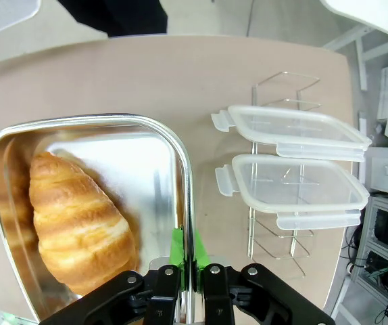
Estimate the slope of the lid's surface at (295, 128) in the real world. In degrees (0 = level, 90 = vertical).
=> 68 deg
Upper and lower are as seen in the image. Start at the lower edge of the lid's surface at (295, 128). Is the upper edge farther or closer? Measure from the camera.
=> Farther
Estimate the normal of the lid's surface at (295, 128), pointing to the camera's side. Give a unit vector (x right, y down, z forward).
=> x=0.06, y=-0.89, z=-0.45
